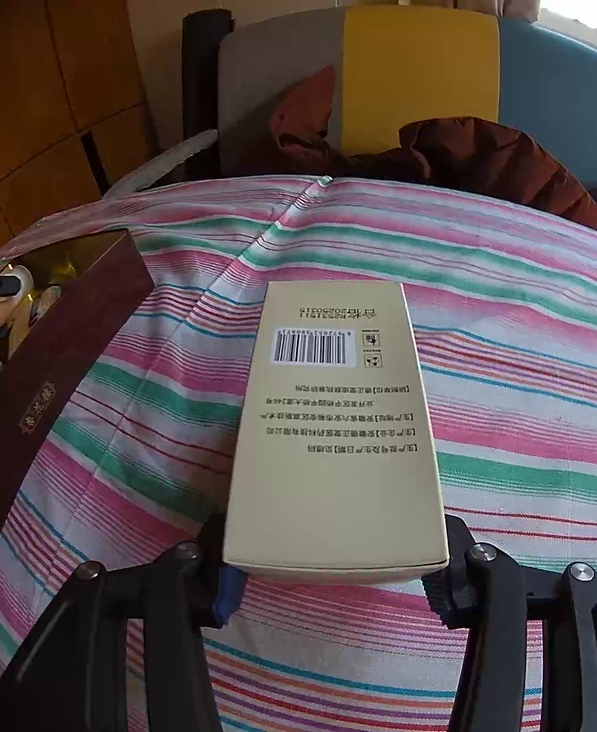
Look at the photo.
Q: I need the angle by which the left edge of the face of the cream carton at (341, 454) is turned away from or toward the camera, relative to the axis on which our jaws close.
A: away by 1 deg
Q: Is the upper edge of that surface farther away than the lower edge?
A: yes
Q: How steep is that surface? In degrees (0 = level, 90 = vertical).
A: 2 deg
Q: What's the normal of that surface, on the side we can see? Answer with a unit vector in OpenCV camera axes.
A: [-0.10, -0.62, -0.78]
